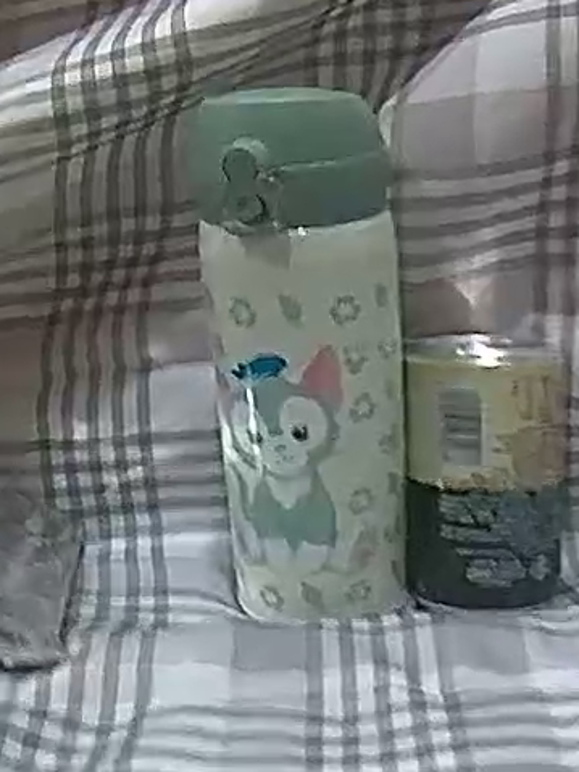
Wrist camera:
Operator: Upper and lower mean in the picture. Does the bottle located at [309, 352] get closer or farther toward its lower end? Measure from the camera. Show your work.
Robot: Ends: lower [321, 621]; upper [291, 87]
Axis, upper to lower (right, down, forward): [0.05, 0.94, 0.34]
Result: Farther
